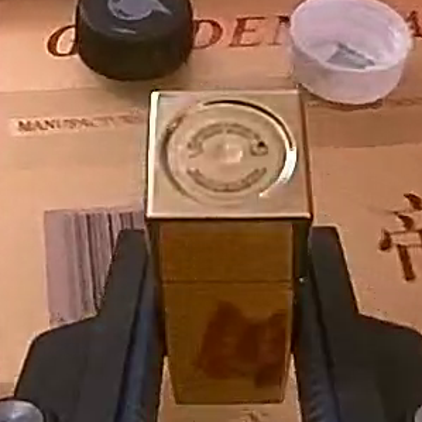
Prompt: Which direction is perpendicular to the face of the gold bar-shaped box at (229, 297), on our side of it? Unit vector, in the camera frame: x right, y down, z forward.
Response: [-0.05, 0.81, -0.58]

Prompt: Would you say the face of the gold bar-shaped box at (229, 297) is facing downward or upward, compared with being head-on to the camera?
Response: Down

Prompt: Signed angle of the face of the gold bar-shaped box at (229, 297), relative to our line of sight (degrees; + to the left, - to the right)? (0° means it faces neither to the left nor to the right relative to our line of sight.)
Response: 4

